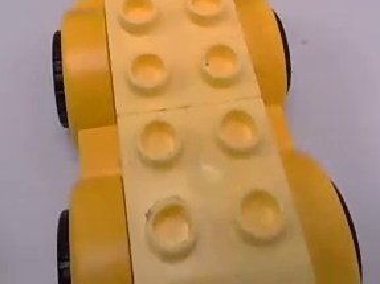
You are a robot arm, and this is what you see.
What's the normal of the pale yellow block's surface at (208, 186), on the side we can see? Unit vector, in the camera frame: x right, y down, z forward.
[0.05, -0.35, -0.94]

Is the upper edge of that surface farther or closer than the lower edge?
farther

